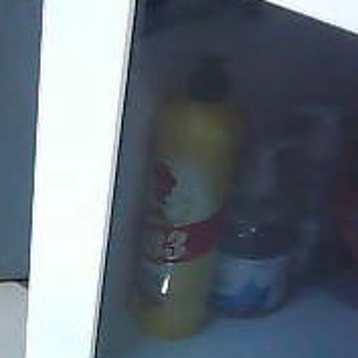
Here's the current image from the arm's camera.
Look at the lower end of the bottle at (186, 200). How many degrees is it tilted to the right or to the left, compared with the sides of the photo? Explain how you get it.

Ends: lower (159, 336); upper (214, 57)
Result: 11° to the left.

